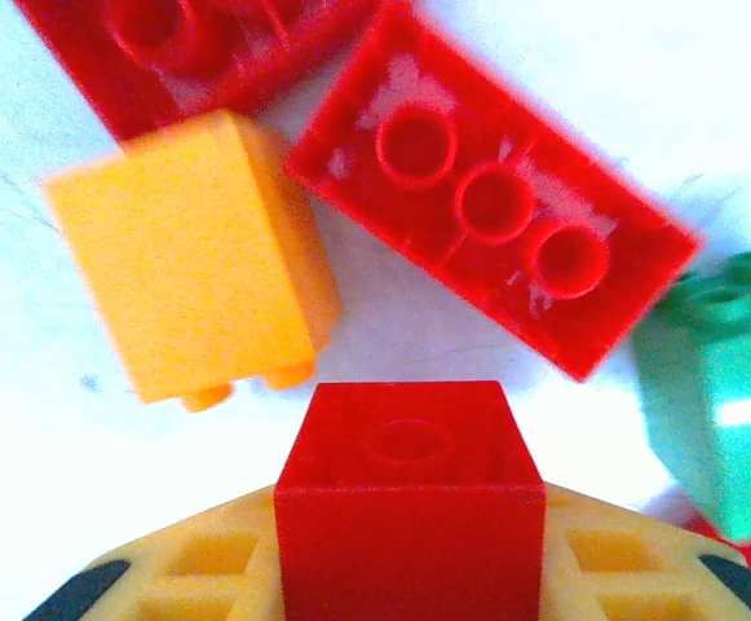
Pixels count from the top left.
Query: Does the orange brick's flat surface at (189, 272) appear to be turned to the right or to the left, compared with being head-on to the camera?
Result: to the left
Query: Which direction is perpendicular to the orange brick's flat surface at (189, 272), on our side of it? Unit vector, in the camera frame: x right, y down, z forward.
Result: (-0.08, 0.25, -0.97)
